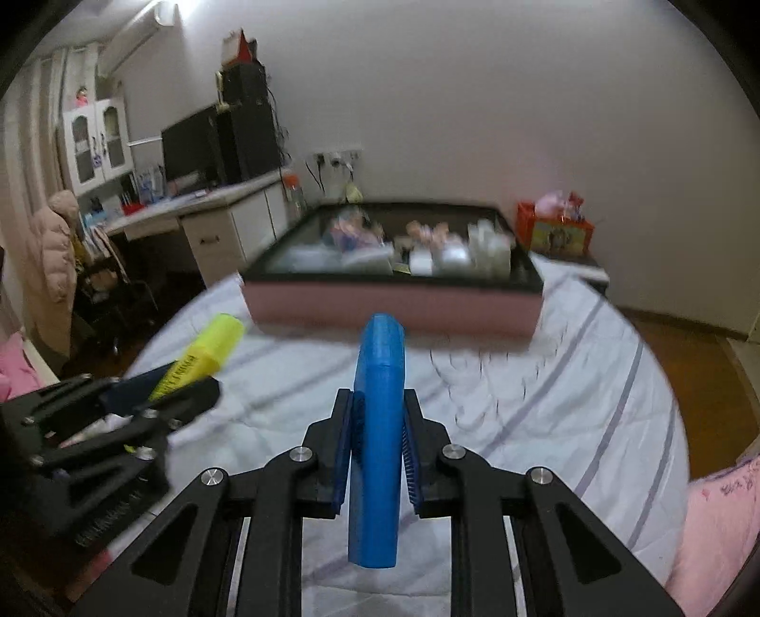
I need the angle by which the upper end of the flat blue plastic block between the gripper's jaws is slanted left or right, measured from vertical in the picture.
right by 2 deg
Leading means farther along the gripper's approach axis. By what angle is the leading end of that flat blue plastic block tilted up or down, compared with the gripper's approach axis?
up by 45 deg
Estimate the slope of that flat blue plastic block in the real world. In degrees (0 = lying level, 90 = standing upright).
21 deg
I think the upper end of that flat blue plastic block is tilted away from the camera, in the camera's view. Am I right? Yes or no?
yes
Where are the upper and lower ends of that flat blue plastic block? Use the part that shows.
(381,314) and (371,568)
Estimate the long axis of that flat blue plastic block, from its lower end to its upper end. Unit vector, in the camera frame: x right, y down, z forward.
(0.03, -0.83, 0.55)
